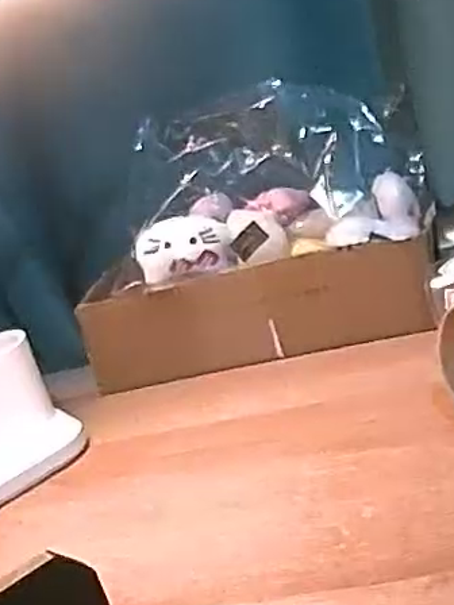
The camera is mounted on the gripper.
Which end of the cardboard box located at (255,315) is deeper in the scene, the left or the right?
the left end

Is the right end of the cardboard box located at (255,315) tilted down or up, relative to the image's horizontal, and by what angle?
up by 11 degrees

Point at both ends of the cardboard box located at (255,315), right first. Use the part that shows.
(432,284) and (81,352)

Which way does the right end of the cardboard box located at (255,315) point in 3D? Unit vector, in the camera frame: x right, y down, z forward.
x=0.94, y=-0.17, z=-0.30

